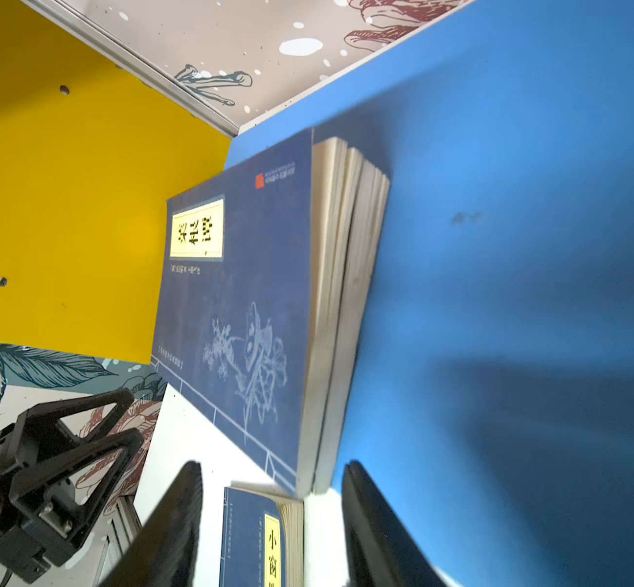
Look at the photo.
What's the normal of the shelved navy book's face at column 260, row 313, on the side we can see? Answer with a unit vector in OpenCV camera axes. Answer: x=-0.73, y=-0.06, z=-0.68
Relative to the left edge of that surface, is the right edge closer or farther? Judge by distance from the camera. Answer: closer
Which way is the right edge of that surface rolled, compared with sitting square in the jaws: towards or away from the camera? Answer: towards
